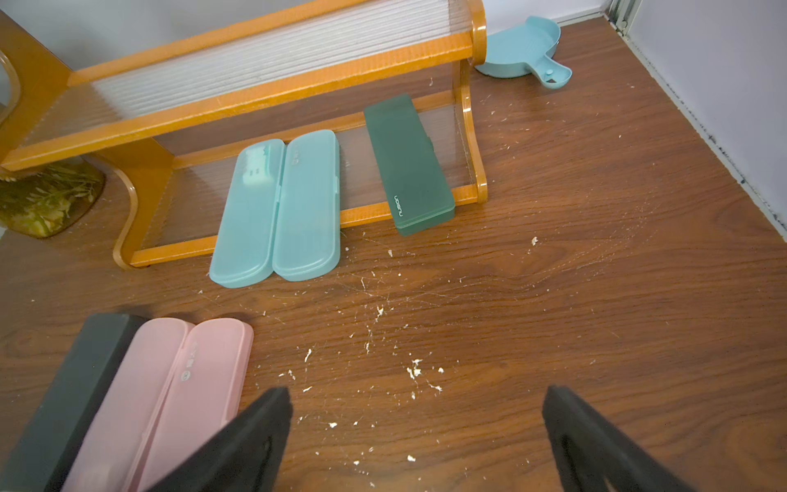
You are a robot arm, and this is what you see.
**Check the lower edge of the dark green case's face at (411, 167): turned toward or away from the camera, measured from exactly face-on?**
Toward

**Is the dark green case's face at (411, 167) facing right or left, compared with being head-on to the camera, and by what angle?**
14° left

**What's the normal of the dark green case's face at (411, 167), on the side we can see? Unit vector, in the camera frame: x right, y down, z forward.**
x=-0.23, y=-0.49, z=-0.84

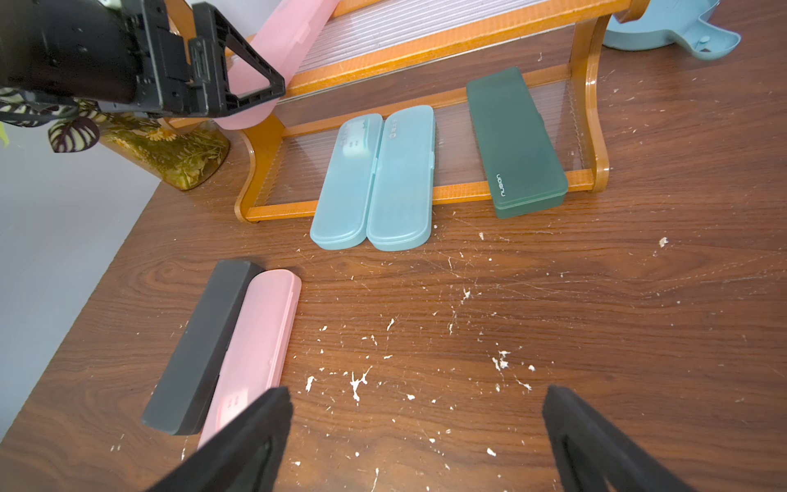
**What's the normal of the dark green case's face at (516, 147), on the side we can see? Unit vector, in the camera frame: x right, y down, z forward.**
x=-0.36, y=-0.50, z=-0.79

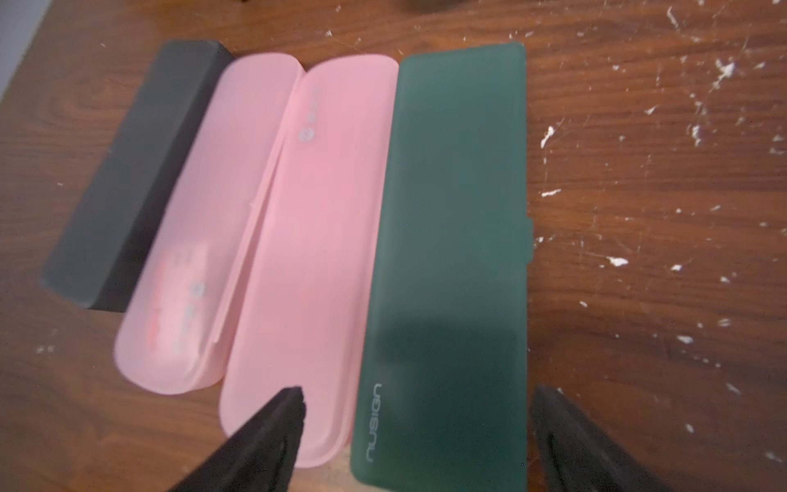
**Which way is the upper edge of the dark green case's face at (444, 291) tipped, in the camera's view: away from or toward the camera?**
Away

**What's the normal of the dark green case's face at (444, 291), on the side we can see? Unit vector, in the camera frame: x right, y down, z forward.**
x=-0.30, y=-0.30, z=-0.91

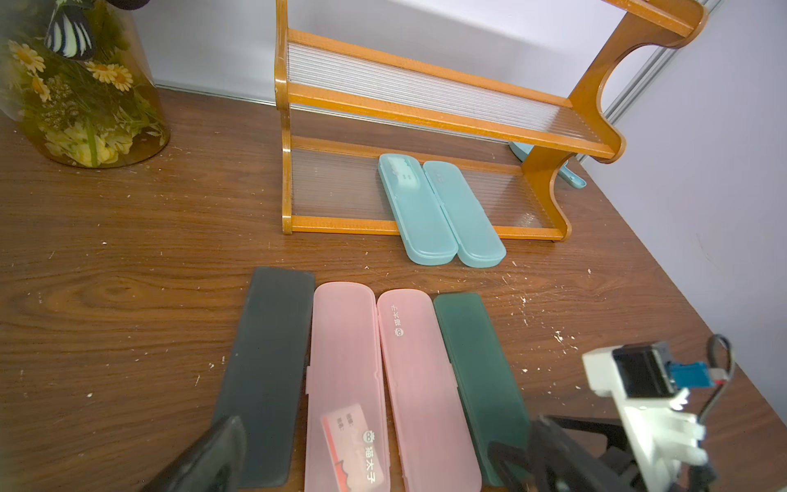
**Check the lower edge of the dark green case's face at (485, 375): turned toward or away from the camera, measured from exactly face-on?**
Toward

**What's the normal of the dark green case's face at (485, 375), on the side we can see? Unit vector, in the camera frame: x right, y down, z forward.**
x=0.26, y=-0.61, z=-0.75

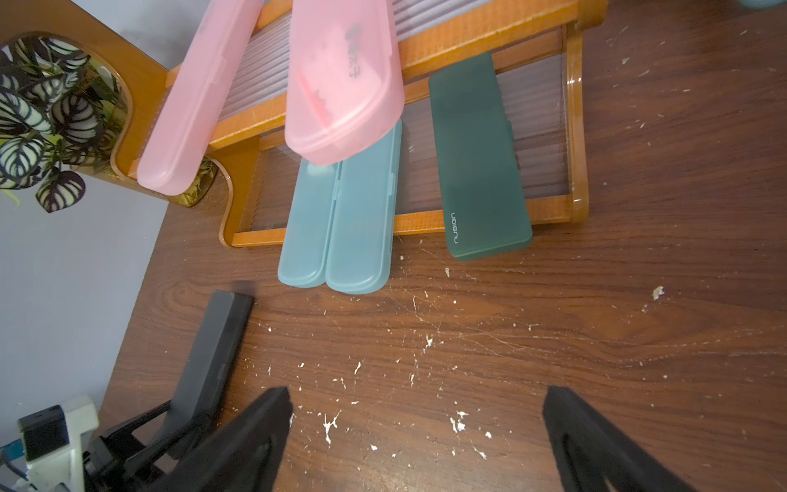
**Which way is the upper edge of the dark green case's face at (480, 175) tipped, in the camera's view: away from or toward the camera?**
Away

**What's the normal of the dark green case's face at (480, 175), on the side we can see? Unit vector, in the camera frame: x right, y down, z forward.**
x=-0.50, y=-0.31, z=-0.81

